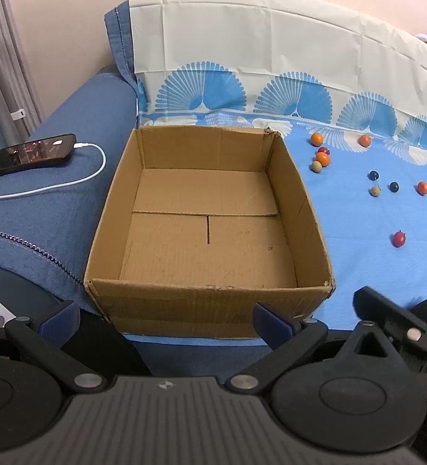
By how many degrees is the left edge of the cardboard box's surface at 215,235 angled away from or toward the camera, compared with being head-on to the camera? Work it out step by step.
Normal (right, down, forward): [0.06, -0.63, -0.77]
Result: Toward by 5 degrees
